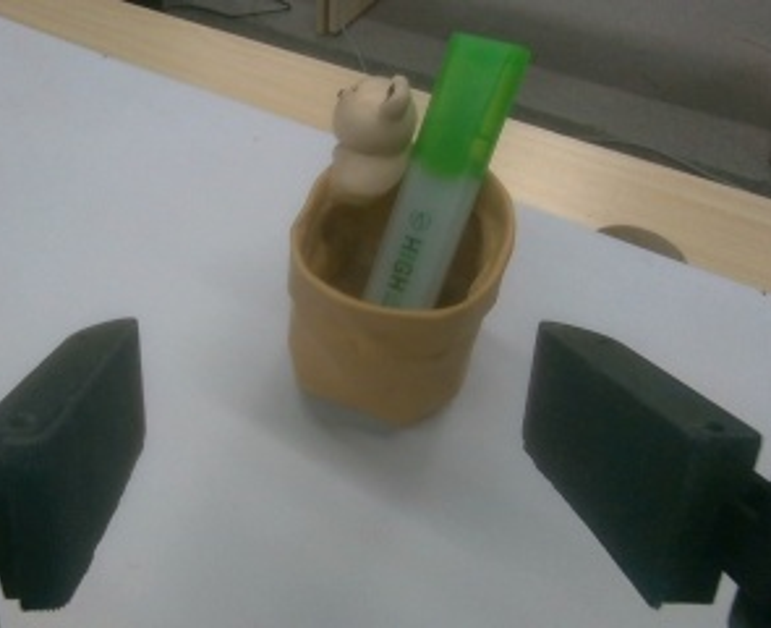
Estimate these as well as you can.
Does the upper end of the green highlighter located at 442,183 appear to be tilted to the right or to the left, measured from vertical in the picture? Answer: right
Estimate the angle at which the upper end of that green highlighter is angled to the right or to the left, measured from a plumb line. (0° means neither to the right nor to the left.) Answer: 8° right
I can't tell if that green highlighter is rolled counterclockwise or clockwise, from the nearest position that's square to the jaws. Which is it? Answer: CW
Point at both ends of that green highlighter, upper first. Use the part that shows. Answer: 496,40 and 394,309
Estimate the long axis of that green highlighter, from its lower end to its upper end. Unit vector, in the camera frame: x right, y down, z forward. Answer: [0.33, -0.89, -0.32]
